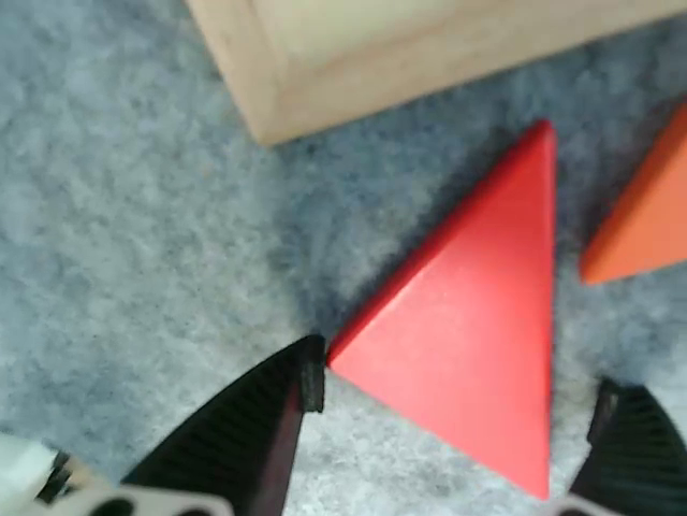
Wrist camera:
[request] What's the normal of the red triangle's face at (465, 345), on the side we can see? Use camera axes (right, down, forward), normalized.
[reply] (-0.21, 0.53, -0.82)
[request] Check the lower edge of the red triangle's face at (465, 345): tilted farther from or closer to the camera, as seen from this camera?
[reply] Farther
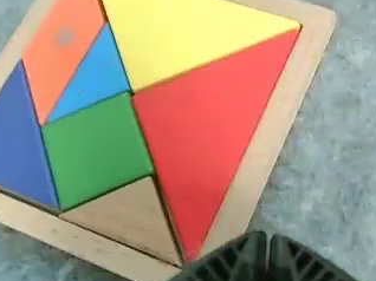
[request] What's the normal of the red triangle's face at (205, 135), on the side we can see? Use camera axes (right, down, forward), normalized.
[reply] (-0.26, -0.37, -0.89)
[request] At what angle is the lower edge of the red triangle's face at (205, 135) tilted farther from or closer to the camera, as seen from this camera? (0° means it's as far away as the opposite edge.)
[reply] Closer by 23°
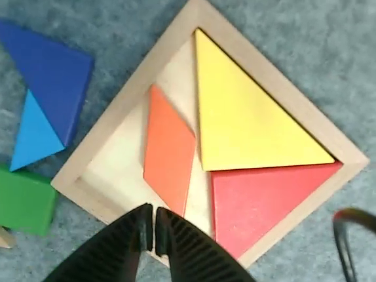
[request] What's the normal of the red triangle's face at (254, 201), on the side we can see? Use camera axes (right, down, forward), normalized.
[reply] (0.04, 0.31, -0.95)
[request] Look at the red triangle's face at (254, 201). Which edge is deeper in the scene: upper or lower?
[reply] Lower
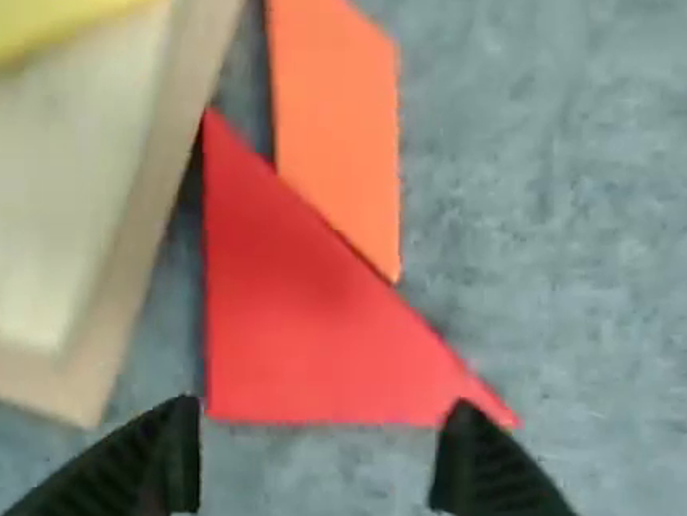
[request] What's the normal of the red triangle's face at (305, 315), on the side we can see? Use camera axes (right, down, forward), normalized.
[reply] (0.09, 0.10, -0.99)
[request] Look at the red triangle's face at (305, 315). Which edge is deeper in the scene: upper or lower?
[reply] Lower
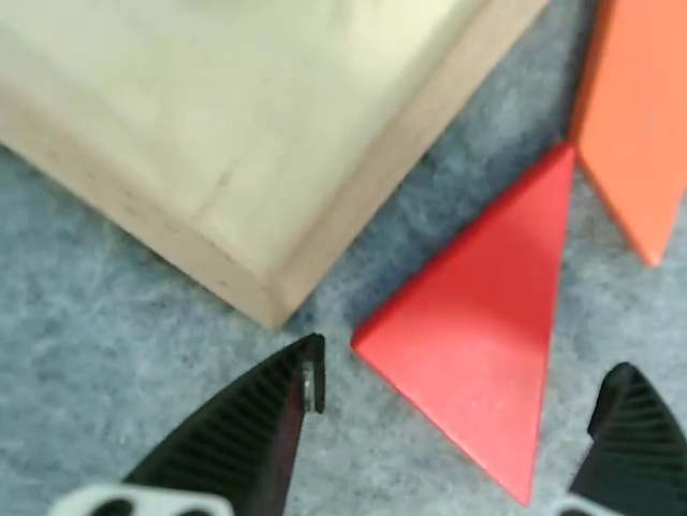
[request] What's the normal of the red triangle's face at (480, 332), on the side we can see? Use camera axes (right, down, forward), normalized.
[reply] (-0.02, 0.26, -0.96)
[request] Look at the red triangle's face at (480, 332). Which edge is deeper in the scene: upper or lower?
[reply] Lower
